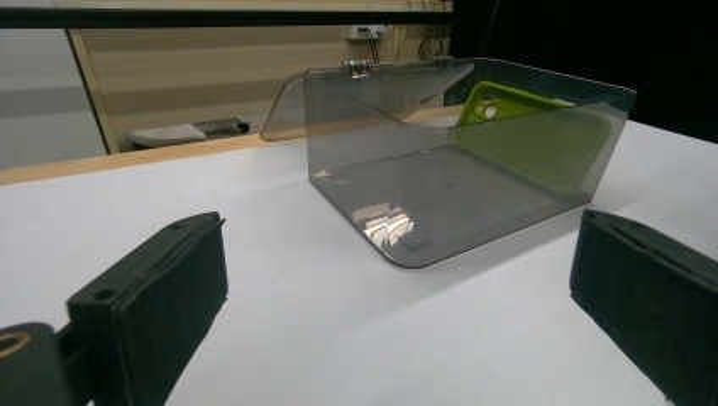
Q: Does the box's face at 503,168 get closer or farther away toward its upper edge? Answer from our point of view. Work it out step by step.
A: Normal (right, down, forward): [0.49, 0.47, -0.73]
Result: Closer.
